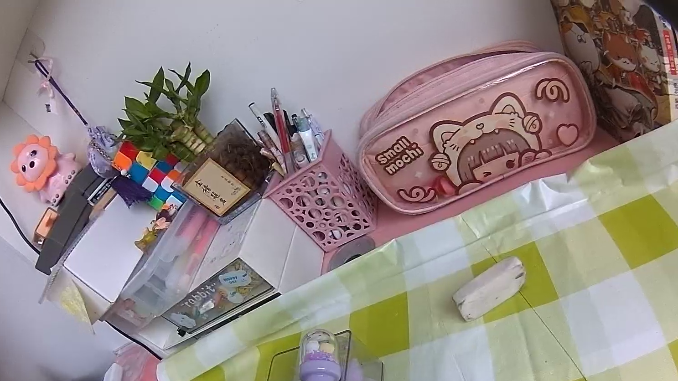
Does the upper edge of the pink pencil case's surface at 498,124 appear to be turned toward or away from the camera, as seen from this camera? toward
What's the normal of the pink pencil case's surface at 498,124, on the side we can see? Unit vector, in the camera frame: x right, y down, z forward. x=-0.05, y=0.45, z=-0.89
